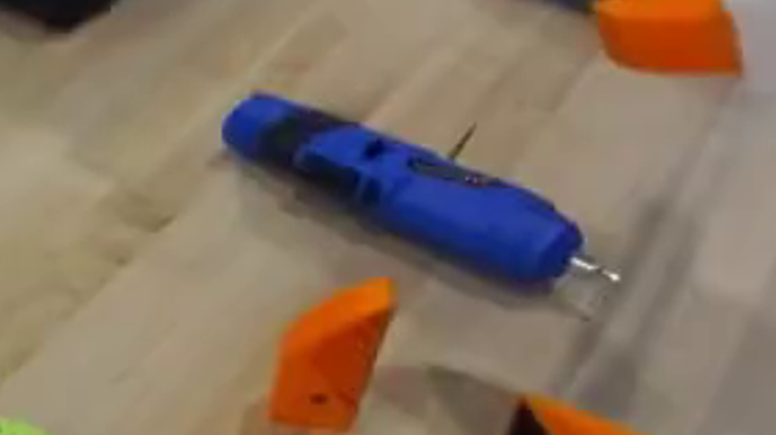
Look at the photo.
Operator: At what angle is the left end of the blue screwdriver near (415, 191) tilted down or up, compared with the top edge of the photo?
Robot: up by 24°
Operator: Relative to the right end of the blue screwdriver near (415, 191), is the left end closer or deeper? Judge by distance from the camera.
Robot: deeper
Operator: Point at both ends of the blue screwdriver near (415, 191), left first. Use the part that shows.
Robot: (230, 109) and (617, 281)
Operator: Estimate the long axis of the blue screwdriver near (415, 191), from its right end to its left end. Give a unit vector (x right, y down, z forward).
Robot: [-0.86, -0.44, 0.26]
